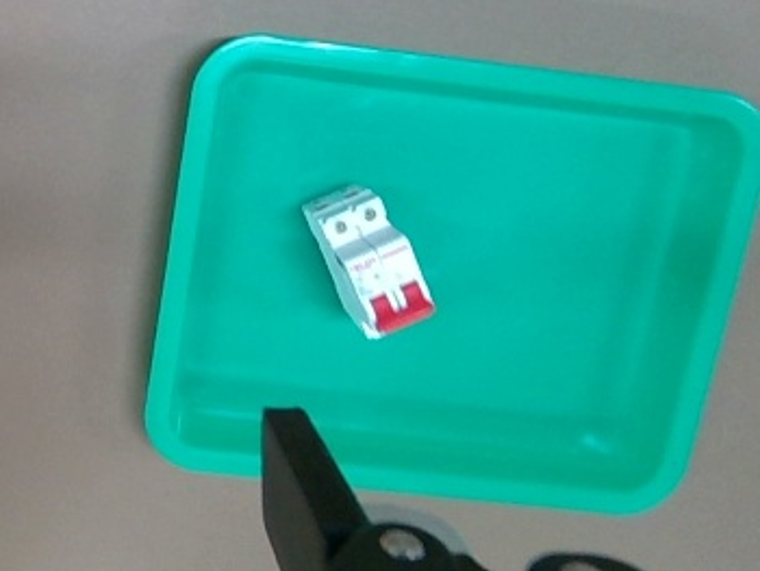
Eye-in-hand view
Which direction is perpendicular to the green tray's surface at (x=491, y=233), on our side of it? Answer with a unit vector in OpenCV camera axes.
x=0.33, y=0.35, z=-0.88
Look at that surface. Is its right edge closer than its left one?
Nope.
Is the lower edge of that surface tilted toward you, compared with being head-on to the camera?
Nope.
